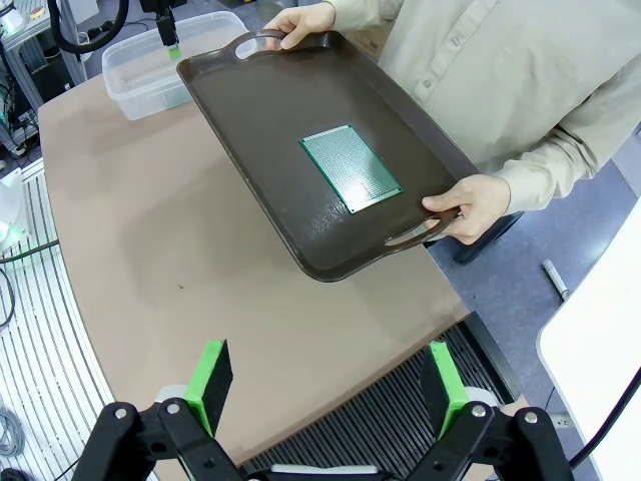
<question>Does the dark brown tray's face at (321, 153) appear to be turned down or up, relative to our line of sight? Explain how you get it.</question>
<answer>Normal (right, down, forward): (0.17, -0.44, -0.88)
Result: up</answer>
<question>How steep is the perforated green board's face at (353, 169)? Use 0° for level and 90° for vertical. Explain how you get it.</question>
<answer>Normal (right, down, forward): (0.16, -0.44, -0.89)
Up: (0.14, -0.39, -0.91)
Result: 3°</answer>
